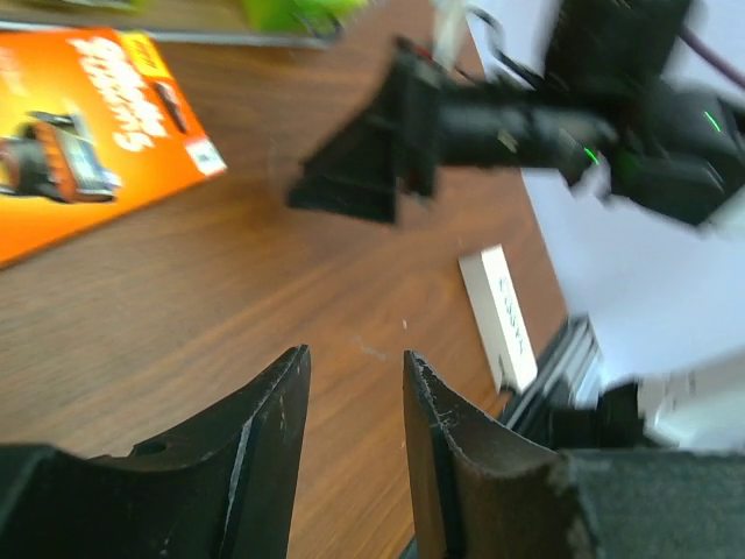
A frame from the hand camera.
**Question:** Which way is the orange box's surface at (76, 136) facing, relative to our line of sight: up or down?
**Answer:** up

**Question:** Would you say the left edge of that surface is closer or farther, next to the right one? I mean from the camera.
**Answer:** closer

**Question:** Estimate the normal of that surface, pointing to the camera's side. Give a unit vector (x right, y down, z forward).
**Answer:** x=0.74, y=-0.22, z=-0.64

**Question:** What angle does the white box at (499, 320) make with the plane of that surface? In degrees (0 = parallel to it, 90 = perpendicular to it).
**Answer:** 1 degree

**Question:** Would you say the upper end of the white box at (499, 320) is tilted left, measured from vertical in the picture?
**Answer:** yep

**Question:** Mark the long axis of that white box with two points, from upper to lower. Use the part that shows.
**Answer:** (478, 252) and (521, 392)

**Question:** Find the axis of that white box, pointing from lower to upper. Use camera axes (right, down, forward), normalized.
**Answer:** x=-0.30, y=-0.95, z=0.01

